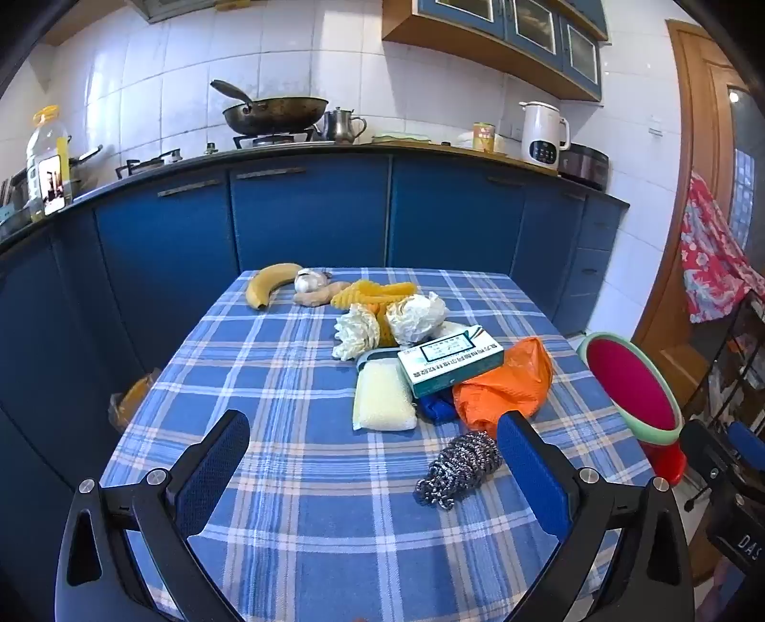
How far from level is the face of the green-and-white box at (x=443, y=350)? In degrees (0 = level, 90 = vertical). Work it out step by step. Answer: Normal (right, down, forward): (-0.22, -0.86, -0.46)
Up: (0.05, -0.87, -0.50)
Result: 16 degrees
